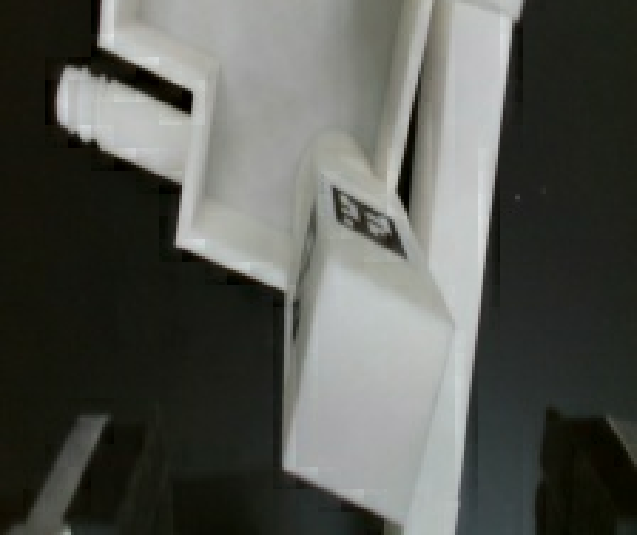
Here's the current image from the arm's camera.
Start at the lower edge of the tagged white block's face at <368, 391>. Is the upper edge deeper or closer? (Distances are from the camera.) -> Closer.
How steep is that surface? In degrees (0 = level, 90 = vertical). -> 1°.
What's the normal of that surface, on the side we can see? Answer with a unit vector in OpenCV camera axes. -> x=0.04, y=0.35, z=-0.93
